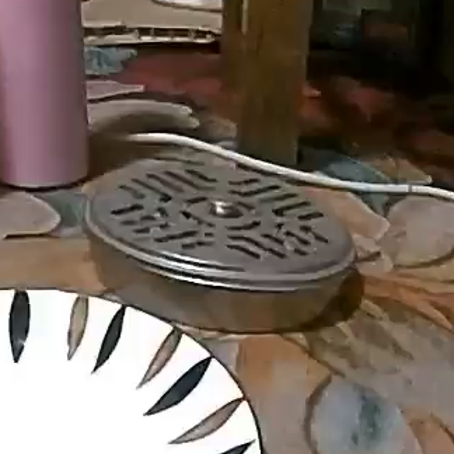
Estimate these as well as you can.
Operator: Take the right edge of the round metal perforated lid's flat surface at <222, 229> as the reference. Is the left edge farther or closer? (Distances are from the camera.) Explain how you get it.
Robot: Normal (right, down, forward): x=0.11, y=-0.89, z=-0.44
Result: closer
